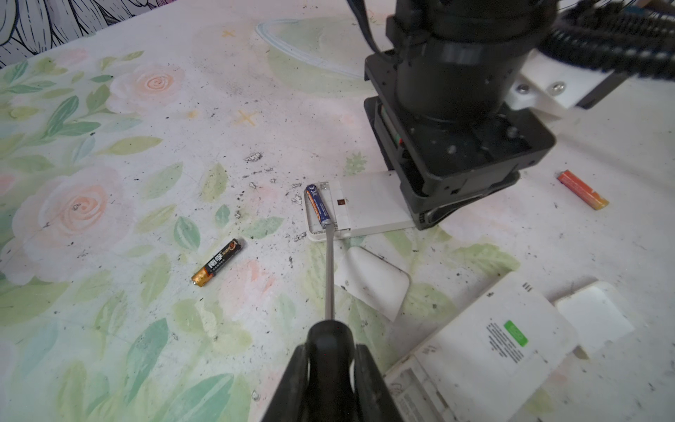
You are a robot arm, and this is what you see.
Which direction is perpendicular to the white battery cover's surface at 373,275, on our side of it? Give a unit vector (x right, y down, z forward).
(0.07, -0.59, -0.80)
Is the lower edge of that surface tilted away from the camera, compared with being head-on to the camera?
No.
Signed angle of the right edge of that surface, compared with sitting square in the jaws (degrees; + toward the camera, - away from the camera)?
-3
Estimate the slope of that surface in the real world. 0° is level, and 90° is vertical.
6°.
